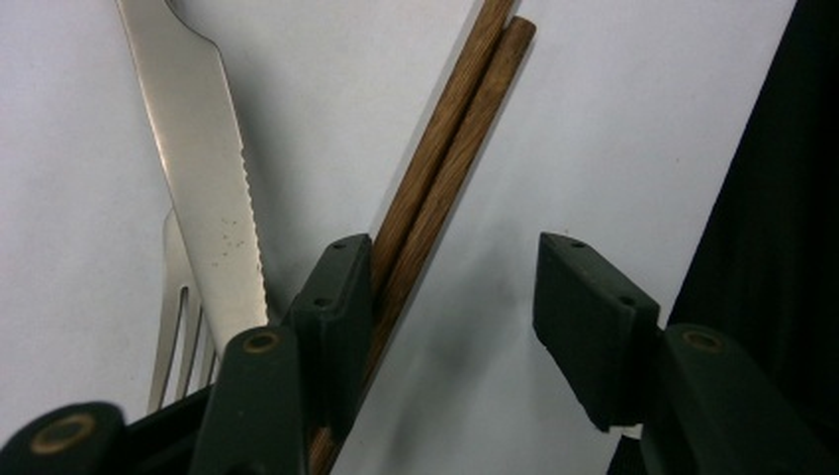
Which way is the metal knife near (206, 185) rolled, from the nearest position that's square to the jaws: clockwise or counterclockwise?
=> Counterclockwise.
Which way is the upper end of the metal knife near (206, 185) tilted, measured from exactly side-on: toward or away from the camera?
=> Away from the camera.
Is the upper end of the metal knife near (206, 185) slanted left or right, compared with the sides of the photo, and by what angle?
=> 14° left.
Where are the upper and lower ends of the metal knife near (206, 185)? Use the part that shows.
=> (162, 0) and (246, 345)
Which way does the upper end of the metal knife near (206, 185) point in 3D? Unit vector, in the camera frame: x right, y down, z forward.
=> x=-0.28, y=-0.95, z=0.09
